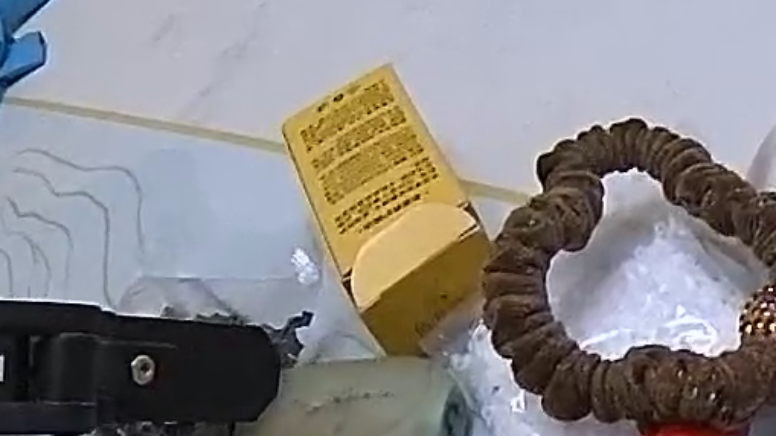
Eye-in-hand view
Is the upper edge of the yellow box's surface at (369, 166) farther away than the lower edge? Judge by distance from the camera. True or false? true
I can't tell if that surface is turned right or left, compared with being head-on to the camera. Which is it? left
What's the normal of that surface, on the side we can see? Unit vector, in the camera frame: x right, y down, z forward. [-0.41, -0.70, -0.59]
